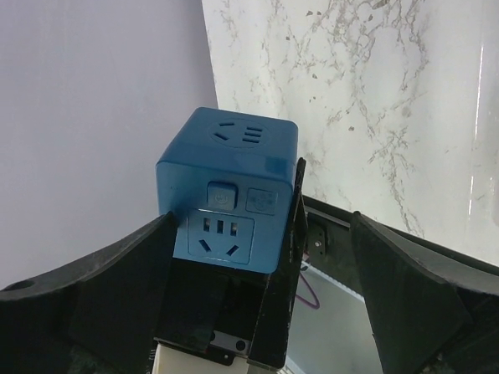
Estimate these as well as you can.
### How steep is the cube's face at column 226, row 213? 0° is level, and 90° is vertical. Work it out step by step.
Normal (right, down, forward): [-0.15, 0.59, -0.79]
Up: [-0.83, 0.29, -0.47]
Result: 48°

